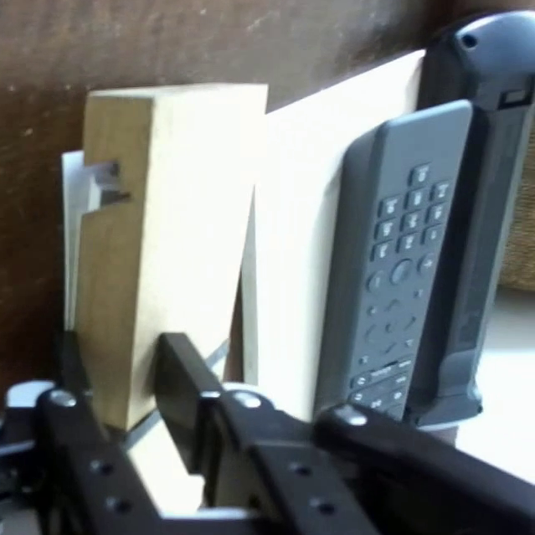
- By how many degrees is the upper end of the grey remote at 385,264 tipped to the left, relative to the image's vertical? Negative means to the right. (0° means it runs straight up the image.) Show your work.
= Ends: upper 414,100; lower 357,418
Result: -10
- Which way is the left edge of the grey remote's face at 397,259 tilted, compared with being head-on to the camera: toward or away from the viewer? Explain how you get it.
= Normal (right, down, forward): x=0.63, y=0.37, z=-0.68
Result: toward the viewer
